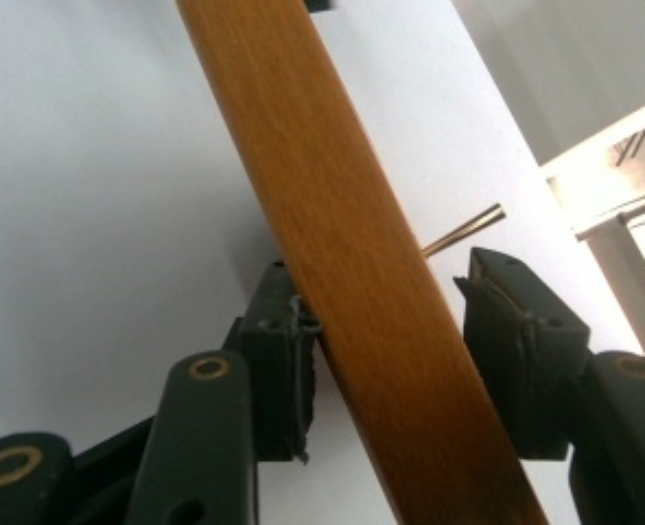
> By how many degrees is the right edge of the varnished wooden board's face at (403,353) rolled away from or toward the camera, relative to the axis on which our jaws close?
Away by 2°
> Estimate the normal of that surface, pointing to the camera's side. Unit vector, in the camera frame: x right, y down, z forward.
[-0.02, -0.22, -0.97]
